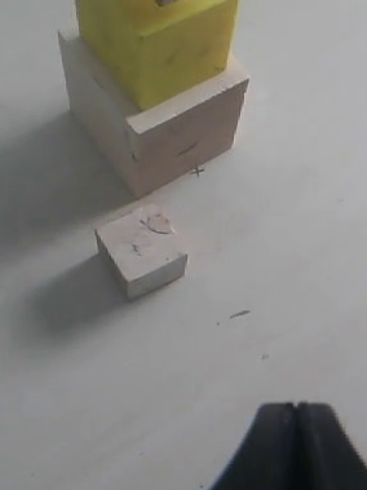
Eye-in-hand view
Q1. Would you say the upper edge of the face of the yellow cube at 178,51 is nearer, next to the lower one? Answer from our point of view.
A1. yes

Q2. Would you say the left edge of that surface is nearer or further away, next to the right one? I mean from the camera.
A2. nearer

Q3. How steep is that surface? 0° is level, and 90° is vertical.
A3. 89°

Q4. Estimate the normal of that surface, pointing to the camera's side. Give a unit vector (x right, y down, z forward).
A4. (0.57, 0.77, -0.29)

